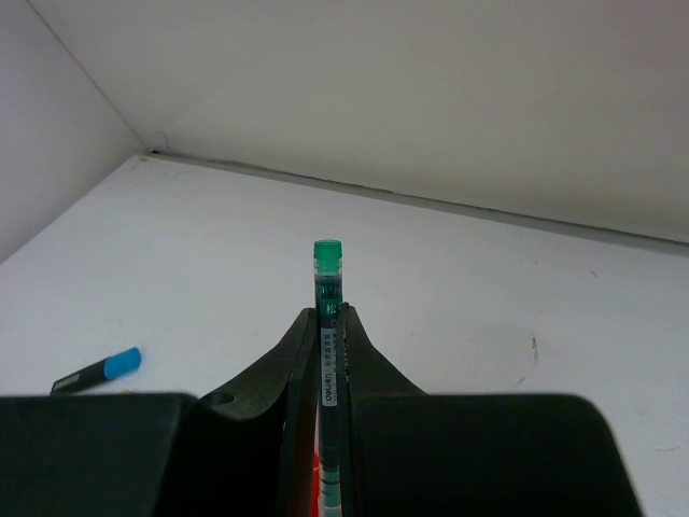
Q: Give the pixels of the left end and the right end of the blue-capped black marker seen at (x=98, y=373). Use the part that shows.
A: (x=50, y=393) and (x=141, y=355)
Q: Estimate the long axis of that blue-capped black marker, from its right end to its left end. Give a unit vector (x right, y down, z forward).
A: (-0.92, 0.39, 0.09)
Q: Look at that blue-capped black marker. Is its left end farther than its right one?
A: yes
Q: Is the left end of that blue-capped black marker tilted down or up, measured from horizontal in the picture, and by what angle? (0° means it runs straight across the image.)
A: 23° down
